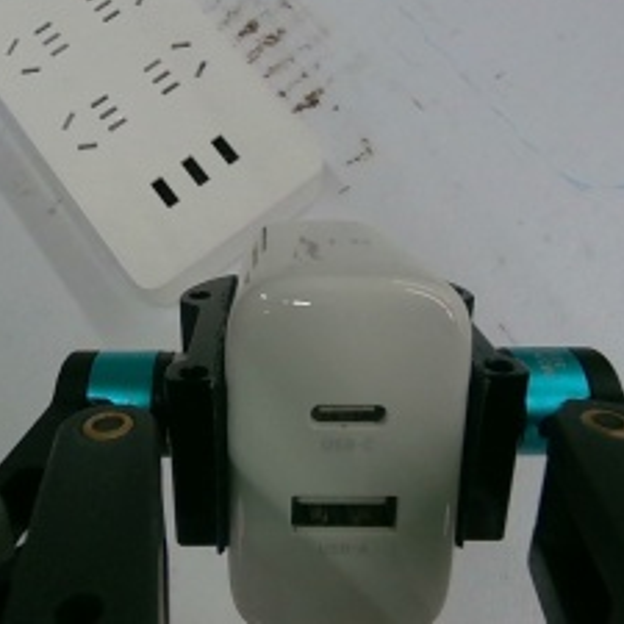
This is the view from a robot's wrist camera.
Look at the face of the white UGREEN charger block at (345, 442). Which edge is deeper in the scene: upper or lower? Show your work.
Normal (right, down, forward): (0.07, 0.26, -0.96)
Result: the lower edge
